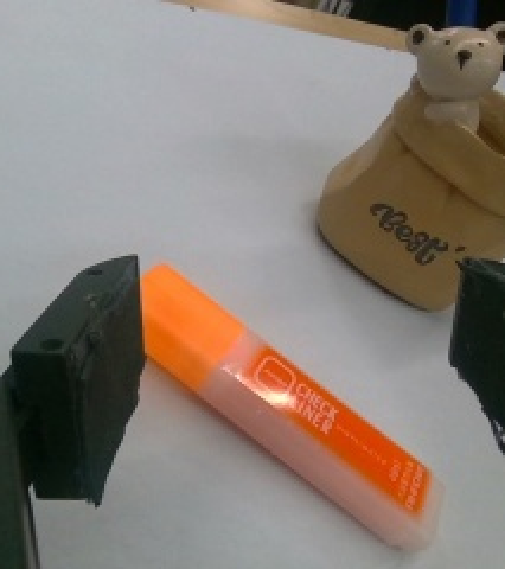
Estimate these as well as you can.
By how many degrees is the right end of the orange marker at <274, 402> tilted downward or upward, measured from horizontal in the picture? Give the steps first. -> Ends: right <434, 533>; left <134, 287>
Result: Down by 39 degrees
